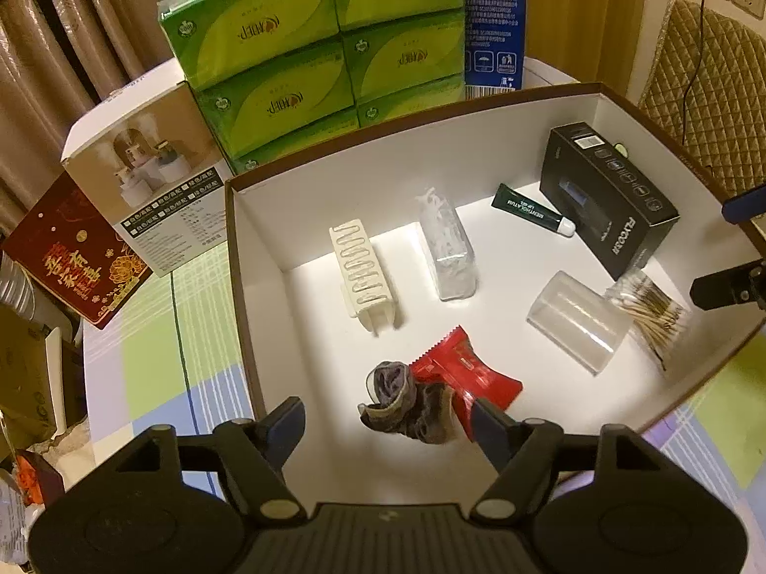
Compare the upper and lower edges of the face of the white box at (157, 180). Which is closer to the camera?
upper
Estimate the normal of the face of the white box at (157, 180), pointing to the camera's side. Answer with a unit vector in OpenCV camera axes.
x=0.45, y=0.72, z=-0.53
